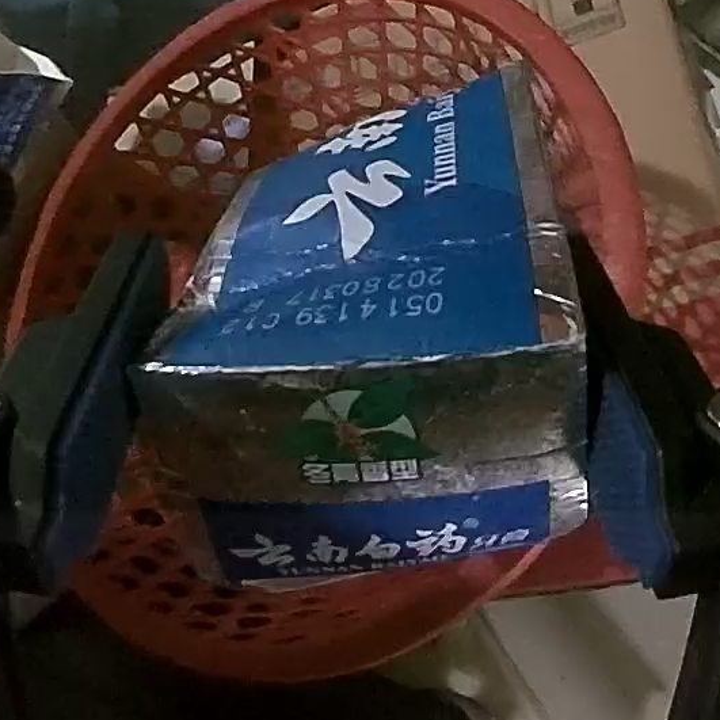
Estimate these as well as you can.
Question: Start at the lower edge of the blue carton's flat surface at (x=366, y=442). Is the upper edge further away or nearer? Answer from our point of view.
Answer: Nearer

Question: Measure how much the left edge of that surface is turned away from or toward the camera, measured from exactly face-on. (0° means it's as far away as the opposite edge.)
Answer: Away by 5°

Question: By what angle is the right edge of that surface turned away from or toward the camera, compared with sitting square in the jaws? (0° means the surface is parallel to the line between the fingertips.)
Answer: Toward by 6°

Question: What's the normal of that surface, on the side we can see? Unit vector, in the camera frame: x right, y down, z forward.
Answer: [-0.08, 0.60, -0.80]

